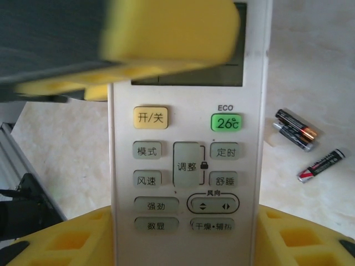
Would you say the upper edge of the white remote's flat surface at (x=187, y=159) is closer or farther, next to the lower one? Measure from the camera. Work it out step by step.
Normal (right, down, forward): x=-0.04, y=0.10, z=-0.99
Result: closer
